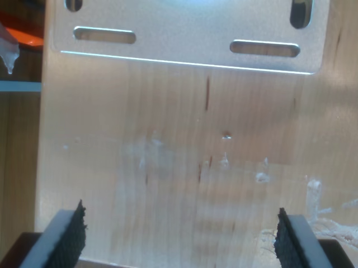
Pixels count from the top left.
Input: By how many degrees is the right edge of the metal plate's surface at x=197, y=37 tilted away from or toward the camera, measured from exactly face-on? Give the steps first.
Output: Normal (right, down, forward): (-0.14, 0.21, -0.97)
Result: toward the camera by 5°
